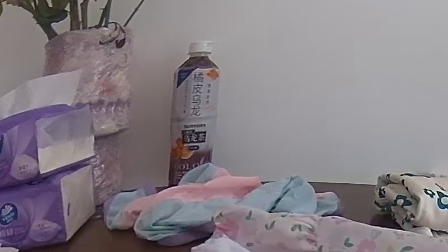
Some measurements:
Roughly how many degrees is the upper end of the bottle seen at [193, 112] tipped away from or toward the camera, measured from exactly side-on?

0 degrees

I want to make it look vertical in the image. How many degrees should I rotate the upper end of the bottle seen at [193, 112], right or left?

turn it 4 degrees left

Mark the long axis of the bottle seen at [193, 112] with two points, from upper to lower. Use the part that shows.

[201, 41] and [190, 184]

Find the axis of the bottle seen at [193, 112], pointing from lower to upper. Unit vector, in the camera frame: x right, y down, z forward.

(0.02, -1.00, -0.04)

